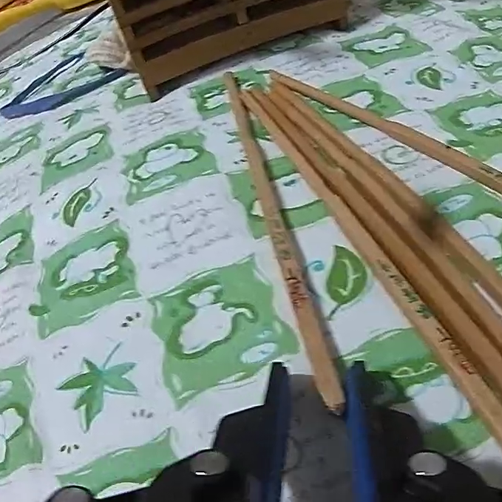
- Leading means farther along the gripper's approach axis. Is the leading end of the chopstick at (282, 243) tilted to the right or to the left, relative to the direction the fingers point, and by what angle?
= Left by 20 degrees.
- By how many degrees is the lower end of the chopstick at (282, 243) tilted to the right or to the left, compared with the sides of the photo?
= Right by 18 degrees.
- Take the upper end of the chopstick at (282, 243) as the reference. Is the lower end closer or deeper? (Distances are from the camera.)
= Closer.
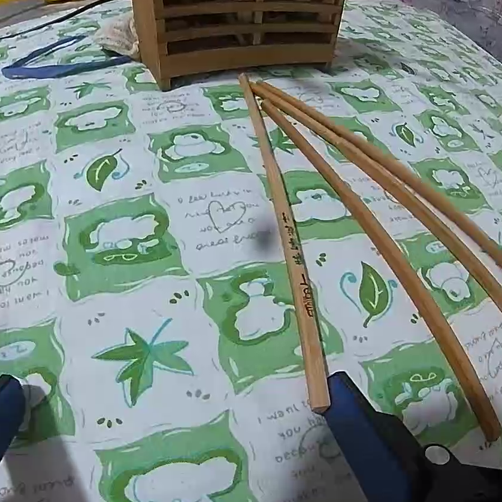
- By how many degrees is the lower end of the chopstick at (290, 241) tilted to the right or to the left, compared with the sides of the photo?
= Right by 13 degrees.
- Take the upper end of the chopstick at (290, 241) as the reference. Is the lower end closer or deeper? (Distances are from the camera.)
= Closer.
